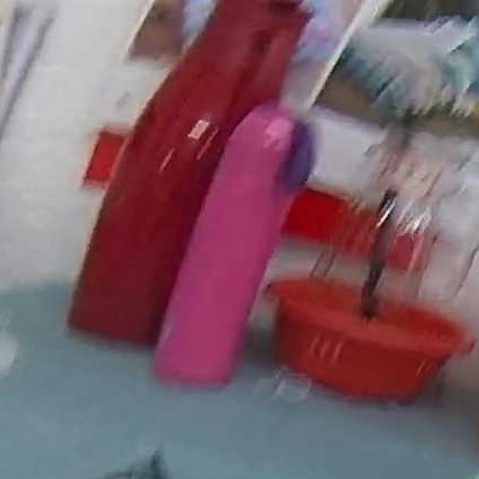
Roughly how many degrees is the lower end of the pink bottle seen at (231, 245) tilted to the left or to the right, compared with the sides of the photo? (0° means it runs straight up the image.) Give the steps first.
Ends: lower (183, 387); upper (293, 107)
Result: Left by 21°.

